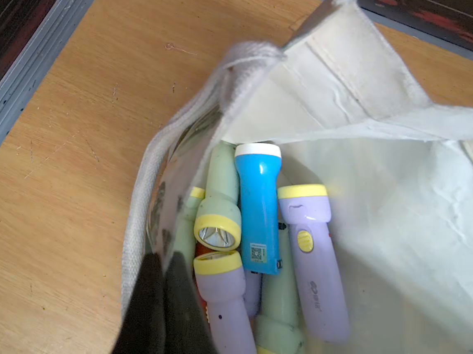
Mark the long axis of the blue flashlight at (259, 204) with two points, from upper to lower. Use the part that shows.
(257, 143) and (260, 273)
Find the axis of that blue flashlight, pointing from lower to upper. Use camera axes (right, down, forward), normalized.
[0.01, -0.97, -0.23]
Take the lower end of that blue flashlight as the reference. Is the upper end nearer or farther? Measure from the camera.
nearer
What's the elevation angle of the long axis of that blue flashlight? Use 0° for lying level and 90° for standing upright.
23 degrees
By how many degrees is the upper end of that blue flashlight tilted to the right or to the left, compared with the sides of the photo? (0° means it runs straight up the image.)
to the left by 1 degree
